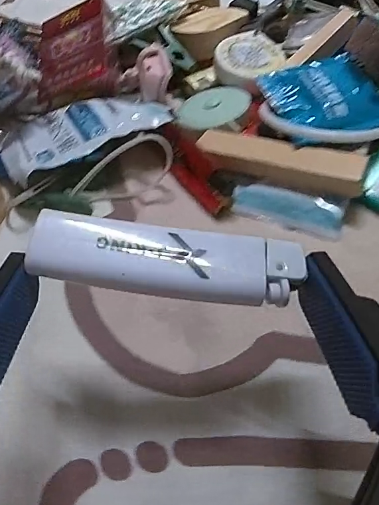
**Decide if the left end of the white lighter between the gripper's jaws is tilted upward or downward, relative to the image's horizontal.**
Up.

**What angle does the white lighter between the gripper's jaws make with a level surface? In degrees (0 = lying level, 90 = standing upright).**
10°.

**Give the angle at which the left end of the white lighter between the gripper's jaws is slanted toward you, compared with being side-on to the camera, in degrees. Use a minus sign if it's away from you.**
2

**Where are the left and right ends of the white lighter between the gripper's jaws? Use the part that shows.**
27,239 and 305,278

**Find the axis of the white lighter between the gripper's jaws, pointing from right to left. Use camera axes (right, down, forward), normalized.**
(-0.99, -0.14, -0.08)

